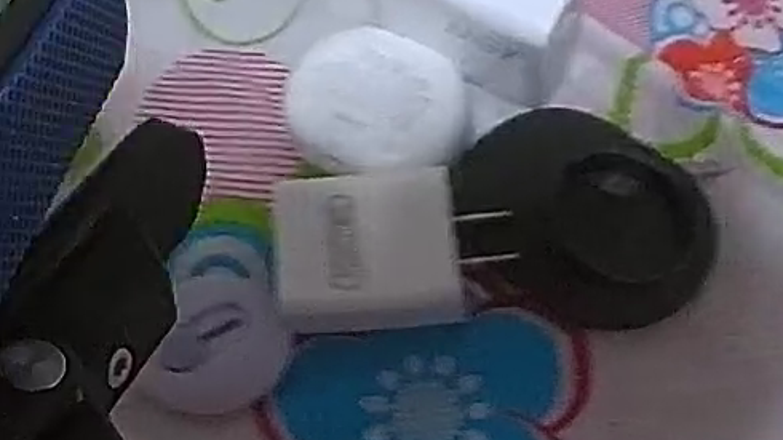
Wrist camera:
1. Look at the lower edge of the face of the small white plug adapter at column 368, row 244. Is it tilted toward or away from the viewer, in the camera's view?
Toward.
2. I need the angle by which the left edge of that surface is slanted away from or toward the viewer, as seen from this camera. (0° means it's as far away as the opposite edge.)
8 deg away.
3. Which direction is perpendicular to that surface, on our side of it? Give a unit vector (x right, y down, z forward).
[-0.11, -0.30, -0.95]
